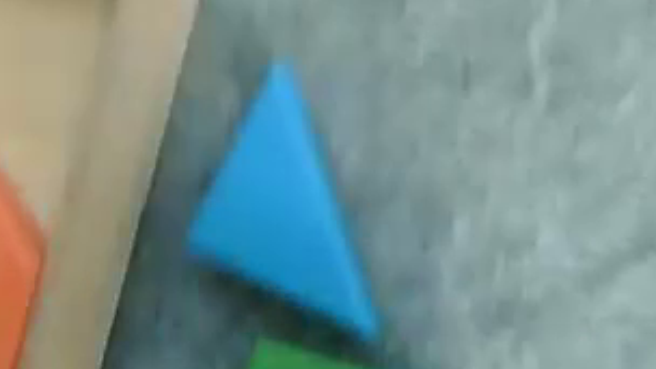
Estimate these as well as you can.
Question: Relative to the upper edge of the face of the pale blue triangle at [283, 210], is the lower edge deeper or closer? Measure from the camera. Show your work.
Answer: Normal (right, down, forward): [-0.19, -0.17, -0.97]
Result: closer

